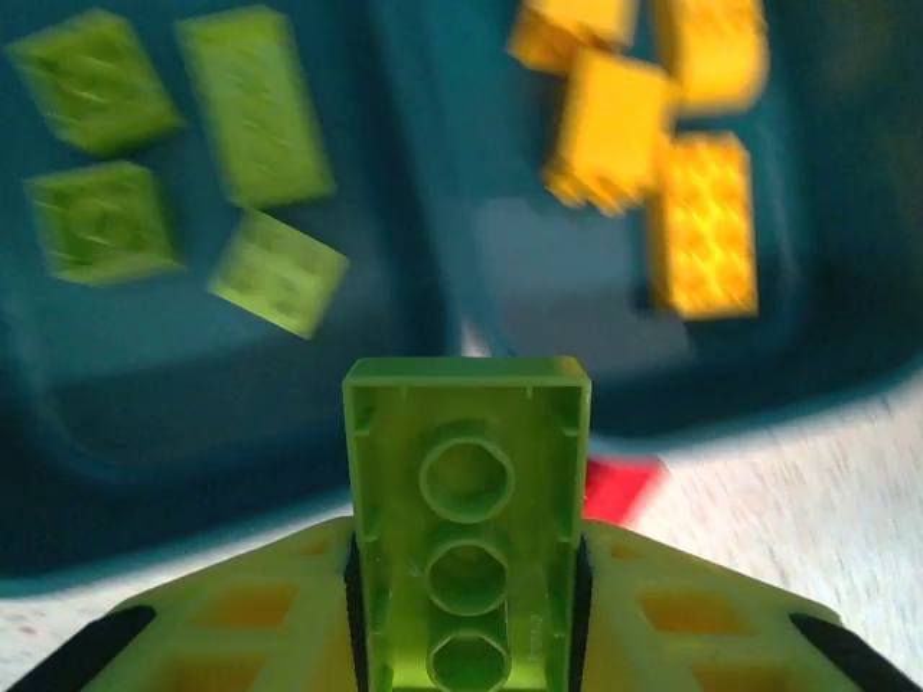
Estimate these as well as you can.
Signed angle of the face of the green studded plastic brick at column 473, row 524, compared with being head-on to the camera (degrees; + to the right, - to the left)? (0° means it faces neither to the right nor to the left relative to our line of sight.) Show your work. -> Normal (right, down, forward): (-0.02, 0.23, -0.97)
Result: 0
